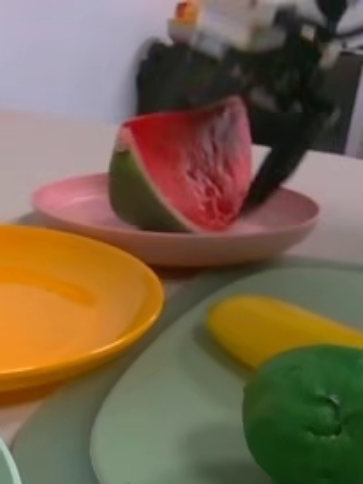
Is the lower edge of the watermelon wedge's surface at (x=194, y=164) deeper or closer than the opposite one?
closer
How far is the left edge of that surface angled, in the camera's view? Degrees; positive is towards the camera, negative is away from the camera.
52
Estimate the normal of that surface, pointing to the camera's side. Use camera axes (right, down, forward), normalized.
x=0.77, y=-0.09, z=-0.63
